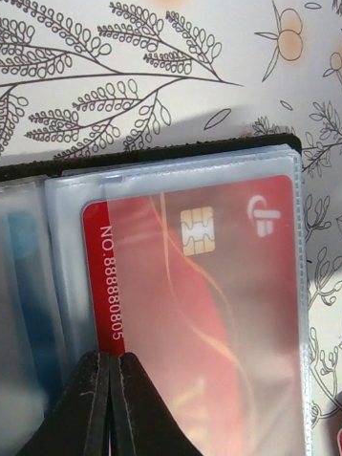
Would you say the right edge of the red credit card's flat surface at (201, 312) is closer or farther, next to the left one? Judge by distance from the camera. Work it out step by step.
Normal (right, down, forward): [0.41, 0.15, -0.90]
Result: Farther.
